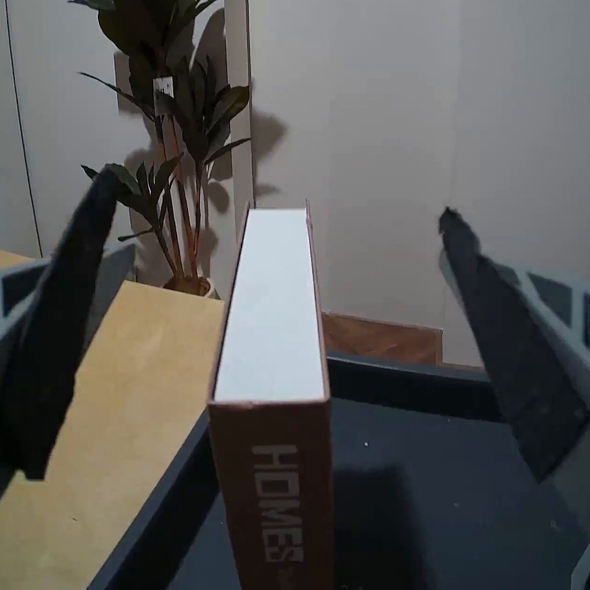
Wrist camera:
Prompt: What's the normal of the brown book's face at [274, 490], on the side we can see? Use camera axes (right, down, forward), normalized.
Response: x=0.06, y=0.56, z=-0.83

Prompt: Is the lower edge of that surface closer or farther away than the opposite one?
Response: farther away

